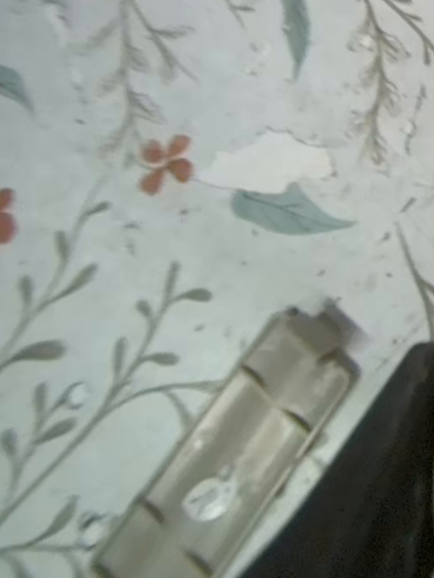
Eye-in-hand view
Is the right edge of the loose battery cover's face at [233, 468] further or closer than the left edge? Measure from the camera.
closer
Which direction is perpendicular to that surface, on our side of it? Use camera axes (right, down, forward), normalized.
x=-0.54, y=-0.02, z=-0.84
